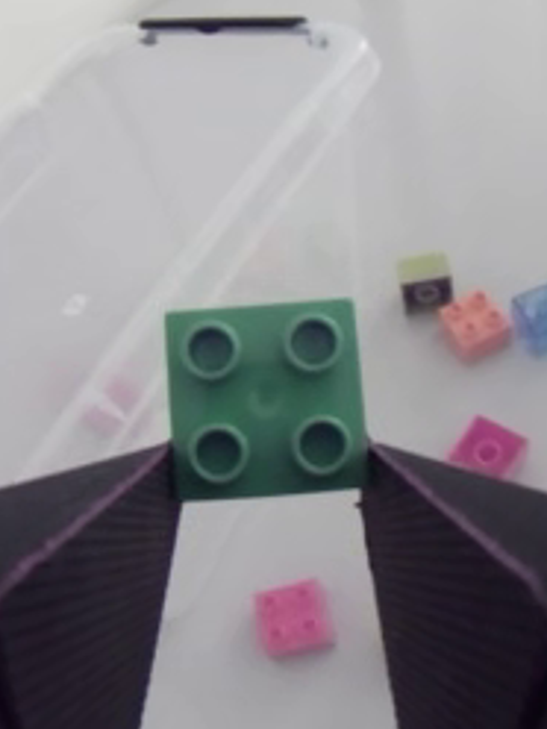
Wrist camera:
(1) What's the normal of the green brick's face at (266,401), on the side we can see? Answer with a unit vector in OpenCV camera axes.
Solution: (0.00, -0.10, -0.99)
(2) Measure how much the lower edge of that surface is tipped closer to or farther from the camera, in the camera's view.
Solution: Closer to the camera by 3 degrees.
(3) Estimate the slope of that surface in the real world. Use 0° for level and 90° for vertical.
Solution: 33 degrees.
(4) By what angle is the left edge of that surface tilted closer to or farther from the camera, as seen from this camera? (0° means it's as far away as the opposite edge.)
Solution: 0 degrees.
